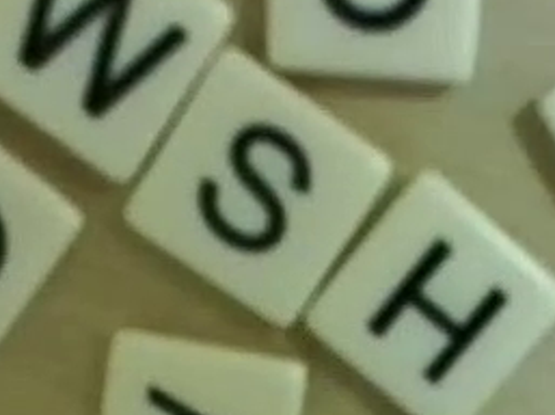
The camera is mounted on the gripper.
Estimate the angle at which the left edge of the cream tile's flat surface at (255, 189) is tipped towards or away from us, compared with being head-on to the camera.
4° away from us
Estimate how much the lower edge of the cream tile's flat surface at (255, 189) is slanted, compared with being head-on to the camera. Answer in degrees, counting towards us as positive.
-4
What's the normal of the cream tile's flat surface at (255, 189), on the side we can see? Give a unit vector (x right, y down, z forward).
x=-0.05, y=0.08, z=-1.00
